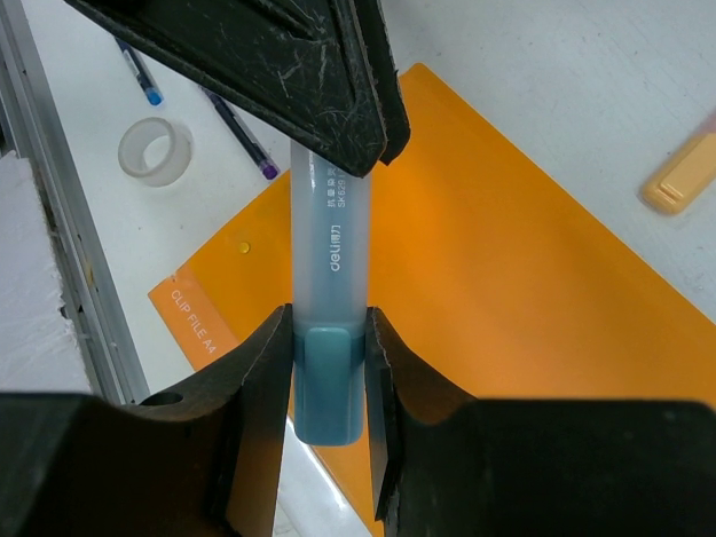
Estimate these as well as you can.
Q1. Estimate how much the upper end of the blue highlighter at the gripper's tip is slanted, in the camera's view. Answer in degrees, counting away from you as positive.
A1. -6

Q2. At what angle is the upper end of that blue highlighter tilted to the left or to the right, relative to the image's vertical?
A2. 0 degrees

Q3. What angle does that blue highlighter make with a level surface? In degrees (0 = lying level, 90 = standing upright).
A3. 14 degrees

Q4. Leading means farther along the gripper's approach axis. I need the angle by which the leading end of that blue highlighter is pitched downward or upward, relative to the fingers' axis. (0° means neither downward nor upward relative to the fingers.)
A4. Upward by 42 degrees

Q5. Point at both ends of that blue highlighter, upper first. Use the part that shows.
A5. (330, 142) and (330, 446)

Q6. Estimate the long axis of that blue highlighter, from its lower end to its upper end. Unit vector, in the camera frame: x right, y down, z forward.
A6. (0.00, -1.00, -0.04)

